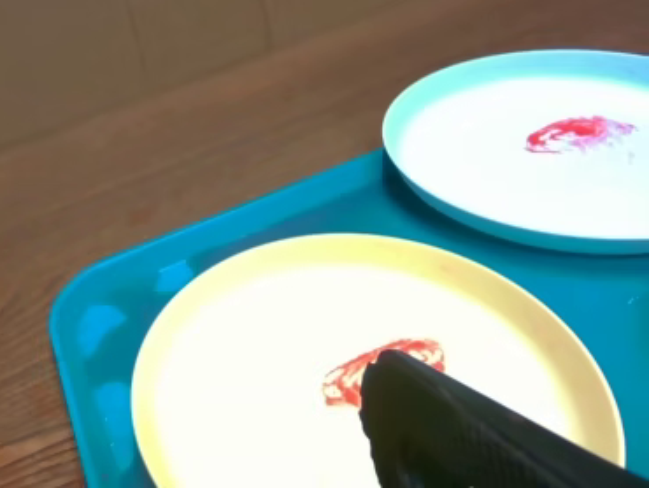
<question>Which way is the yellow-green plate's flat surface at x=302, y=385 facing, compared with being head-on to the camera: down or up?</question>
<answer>Up.</answer>
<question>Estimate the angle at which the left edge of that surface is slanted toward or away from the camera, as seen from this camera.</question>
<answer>Away by 5°.</answer>
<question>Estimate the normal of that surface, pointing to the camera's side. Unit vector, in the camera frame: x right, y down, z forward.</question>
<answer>x=-0.08, y=-0.74, z=-0.66</answer>
